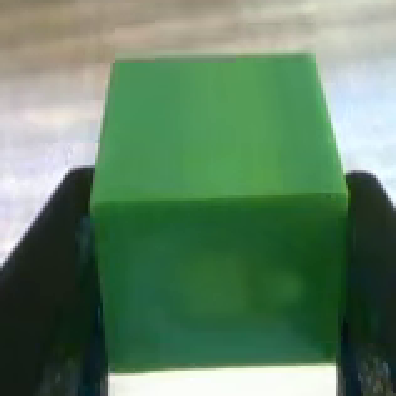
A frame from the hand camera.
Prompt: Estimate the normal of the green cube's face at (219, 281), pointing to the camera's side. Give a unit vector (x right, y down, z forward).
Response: x=-0.04, y=0.52, z=-0.85

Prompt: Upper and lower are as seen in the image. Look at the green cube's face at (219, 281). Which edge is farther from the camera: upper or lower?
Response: The lower edge.

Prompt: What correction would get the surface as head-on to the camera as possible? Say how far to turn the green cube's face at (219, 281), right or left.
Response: Turn it right by 1°.

